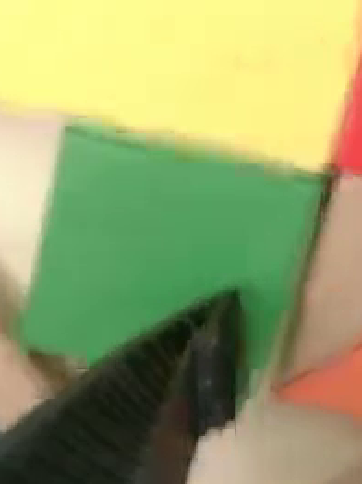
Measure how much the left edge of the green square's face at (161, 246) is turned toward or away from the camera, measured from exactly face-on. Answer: away from the camera by 4 degrees
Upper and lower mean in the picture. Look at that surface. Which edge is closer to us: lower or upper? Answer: the upper edge
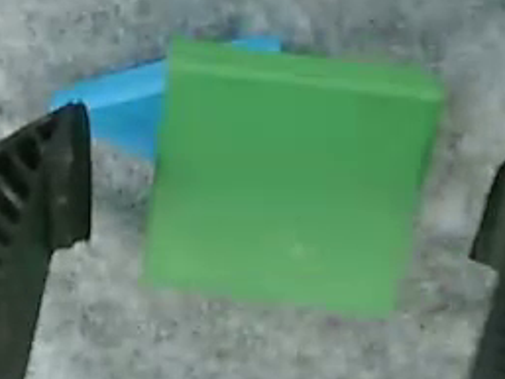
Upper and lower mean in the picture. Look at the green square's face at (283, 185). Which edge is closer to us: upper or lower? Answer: the upper edge
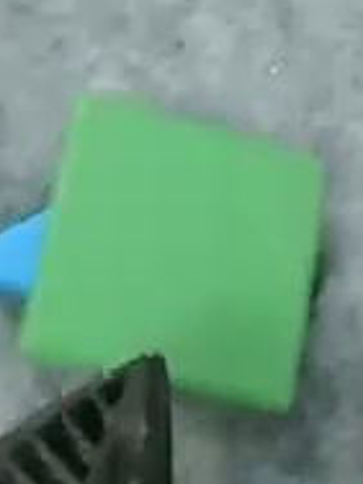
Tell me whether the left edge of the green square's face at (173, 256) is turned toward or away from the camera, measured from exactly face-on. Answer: toward the camera
